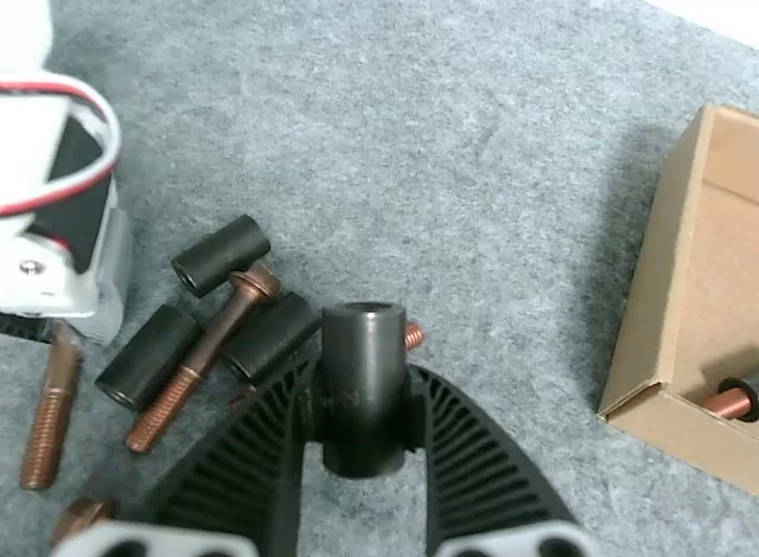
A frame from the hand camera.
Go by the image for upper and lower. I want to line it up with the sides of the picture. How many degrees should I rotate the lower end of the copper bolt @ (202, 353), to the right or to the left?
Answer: turn it right by 35°
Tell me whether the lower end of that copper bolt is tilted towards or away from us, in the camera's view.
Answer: towards
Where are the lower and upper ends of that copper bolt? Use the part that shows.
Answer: (135, 452) and (262, 266)
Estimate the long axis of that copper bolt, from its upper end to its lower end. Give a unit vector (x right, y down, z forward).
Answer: x=-0.44, y=0.79, z=-0.42
